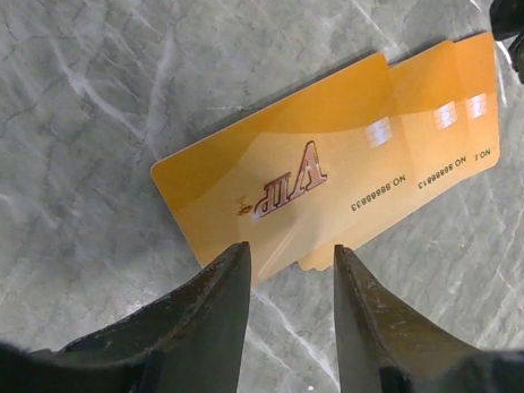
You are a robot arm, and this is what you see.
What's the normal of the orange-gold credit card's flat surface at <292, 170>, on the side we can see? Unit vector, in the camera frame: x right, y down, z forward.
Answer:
(0.35, 0.30, -0.89)
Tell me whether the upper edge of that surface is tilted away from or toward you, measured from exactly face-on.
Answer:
Toward me
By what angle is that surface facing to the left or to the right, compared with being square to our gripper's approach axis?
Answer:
To the right by 30 degrees
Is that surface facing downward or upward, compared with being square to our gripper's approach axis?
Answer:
Upward
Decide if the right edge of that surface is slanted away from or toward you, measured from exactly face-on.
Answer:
Away from me
